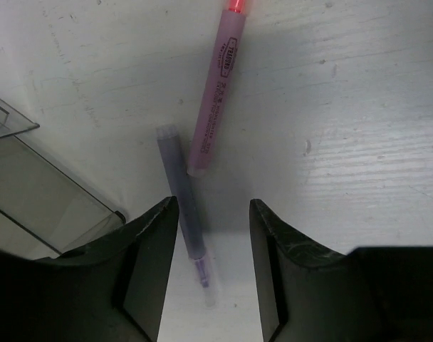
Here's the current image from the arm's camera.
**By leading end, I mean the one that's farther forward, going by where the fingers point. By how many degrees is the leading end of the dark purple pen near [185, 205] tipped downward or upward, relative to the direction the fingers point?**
58 degrees up

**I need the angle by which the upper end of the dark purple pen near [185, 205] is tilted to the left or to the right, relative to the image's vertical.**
14 degrees left

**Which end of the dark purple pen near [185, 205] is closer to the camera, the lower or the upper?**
upper

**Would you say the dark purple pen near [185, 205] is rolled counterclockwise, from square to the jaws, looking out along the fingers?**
yes

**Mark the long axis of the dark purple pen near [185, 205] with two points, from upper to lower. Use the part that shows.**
[165, 125] and [206, 288]

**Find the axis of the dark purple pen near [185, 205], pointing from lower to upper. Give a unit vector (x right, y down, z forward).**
(-0.19, -0.93, -0.31)

